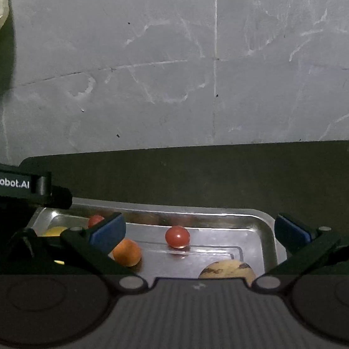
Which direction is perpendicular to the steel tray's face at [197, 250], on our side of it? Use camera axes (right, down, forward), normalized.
(-0.11, -0.72, -0.69)
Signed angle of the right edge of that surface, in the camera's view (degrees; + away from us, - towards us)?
-3
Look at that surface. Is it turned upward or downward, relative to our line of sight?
up
